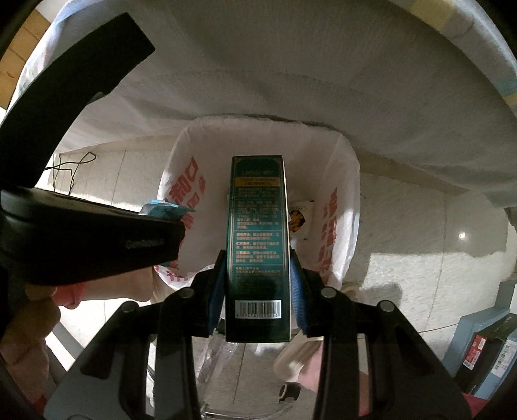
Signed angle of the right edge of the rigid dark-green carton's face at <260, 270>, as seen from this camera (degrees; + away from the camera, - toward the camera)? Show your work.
Normal (right, down, forward): [0.00, -0.42, -0.91]
Result: 0
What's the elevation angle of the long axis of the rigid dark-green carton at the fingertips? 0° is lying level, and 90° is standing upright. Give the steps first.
Ends: upper <257, 154>; lower <257, 343>
Axis, lower to upper (right, down, forward): [0.00, -0.91, 0.41]
Up: [-0.15, -0.13, -0.98]
Result: 16 degrees
